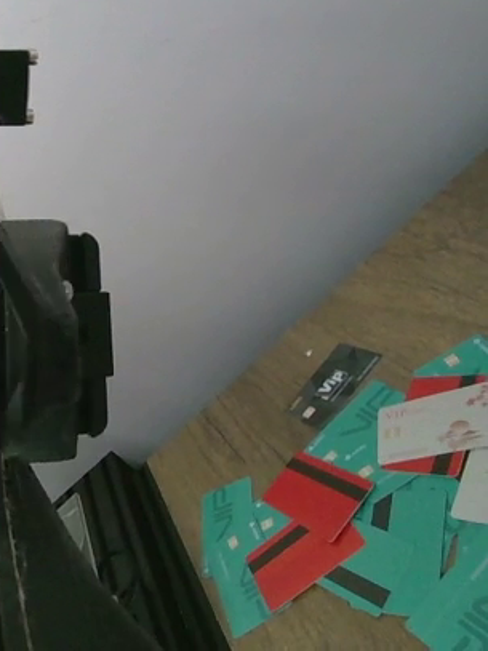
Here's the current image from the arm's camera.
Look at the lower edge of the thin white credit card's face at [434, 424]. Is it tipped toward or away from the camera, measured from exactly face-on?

toward the camera

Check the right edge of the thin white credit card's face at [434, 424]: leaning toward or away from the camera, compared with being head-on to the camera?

toward the camera

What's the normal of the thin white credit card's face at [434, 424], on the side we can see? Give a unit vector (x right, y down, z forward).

x=-0.61, y=-0.62, z=-0.48

